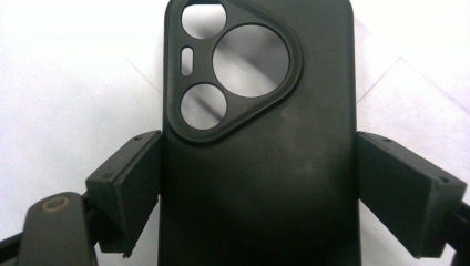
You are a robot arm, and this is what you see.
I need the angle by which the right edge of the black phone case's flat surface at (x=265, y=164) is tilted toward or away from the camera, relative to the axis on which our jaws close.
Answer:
2 degrees toward
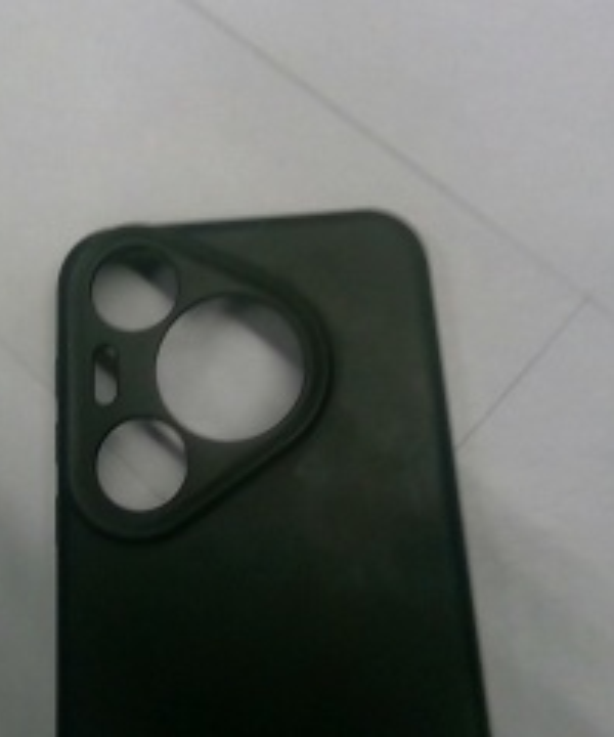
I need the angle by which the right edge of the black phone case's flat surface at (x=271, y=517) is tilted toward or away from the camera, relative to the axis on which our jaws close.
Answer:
3 degrees toward
